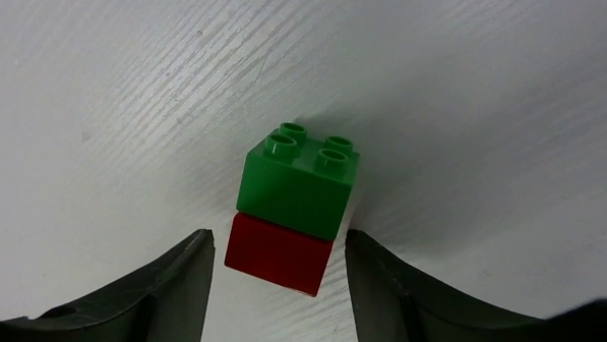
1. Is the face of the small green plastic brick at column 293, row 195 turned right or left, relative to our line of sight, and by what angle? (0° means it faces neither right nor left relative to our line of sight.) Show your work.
Normal (right, down, forward): x=-0.19, y=0.30, z=-0.93
Result: Left by 13 degrees
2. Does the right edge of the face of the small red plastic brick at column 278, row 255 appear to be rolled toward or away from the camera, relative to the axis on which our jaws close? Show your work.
Normal (right, down, forward): x=-0.17, y=0.31, z=-0.94
Line between the fingertips: x=1.00, y=-0.01, z=0.04
Result: Toward
